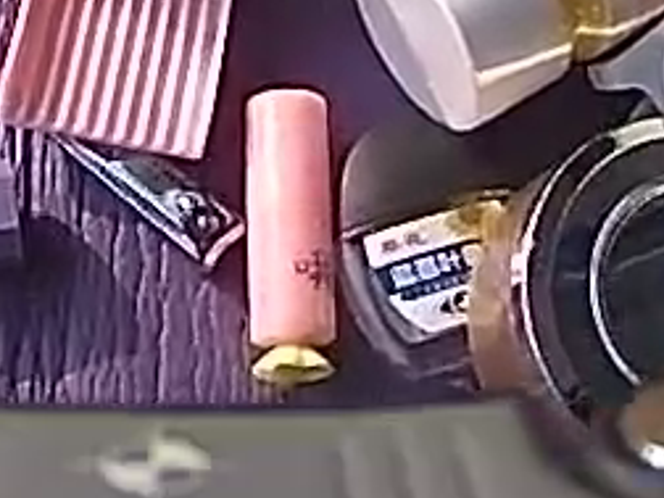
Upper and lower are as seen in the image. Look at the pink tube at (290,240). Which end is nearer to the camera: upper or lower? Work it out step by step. Ends: upper (288,88); lower (293,391)
Axis, lower to upper (right, down, forward): (-0.03, -0.96, 0.27)
Result: The lower end
